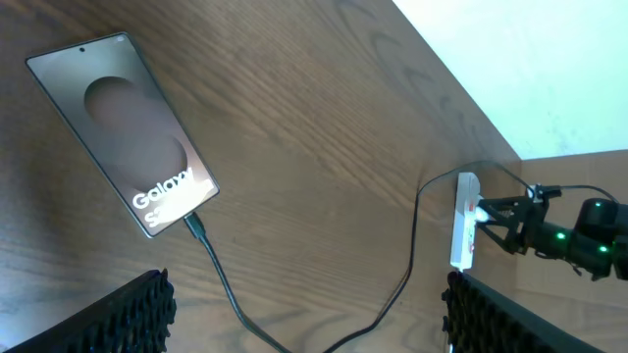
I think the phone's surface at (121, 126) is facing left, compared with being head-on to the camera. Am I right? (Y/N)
N
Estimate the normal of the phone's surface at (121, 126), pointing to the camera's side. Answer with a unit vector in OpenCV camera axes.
[0.66, -0.03, -0.75]
